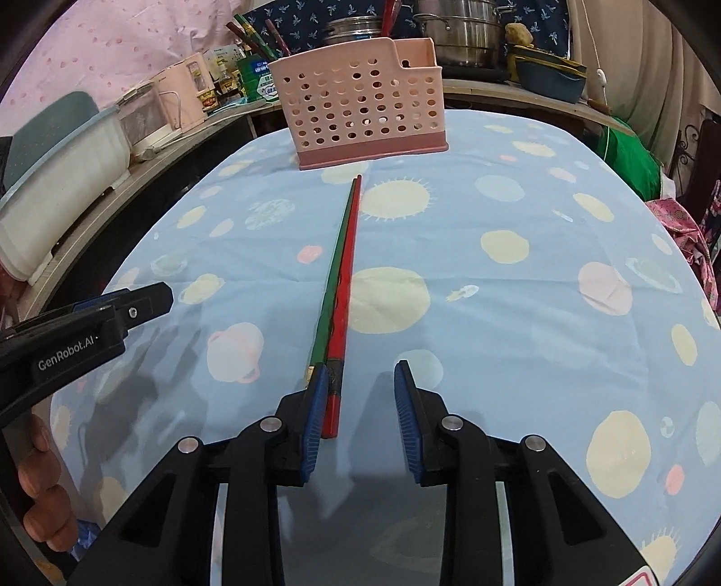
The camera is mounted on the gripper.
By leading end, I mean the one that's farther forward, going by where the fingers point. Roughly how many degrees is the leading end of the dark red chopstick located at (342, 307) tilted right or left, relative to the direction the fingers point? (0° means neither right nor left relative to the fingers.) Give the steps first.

Ends: upper (358, 175); lower (328, 439)
Axis, lower to upper (right, down, forward): (0.05, -0.76, 0.65)
Fingers: (0.00, -0.22, 0.98)
Result: Right by 3°.

